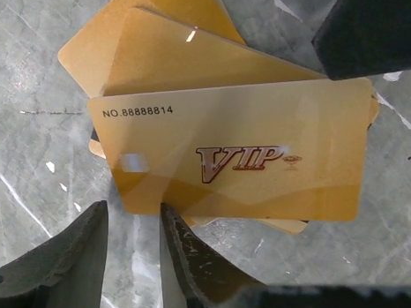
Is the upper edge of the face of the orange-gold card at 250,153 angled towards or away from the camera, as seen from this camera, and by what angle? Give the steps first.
Normal (right, down, forward): x=-0.06, y=0.44, z=-0.90
Result: 26 degrees towards.

